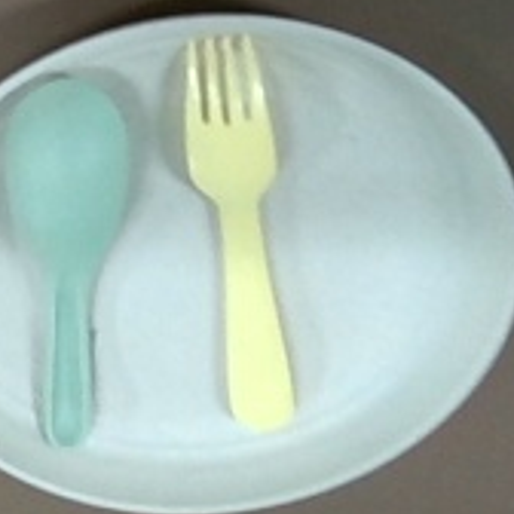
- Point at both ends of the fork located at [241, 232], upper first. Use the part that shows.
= [217, 36] and [265, 430]
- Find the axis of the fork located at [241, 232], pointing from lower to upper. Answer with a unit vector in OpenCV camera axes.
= x=-0.08, y=-0.74, z=-0.67
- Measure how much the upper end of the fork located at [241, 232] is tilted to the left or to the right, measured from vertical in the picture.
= 7 degrees left
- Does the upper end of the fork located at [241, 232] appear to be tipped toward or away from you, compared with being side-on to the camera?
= Toward
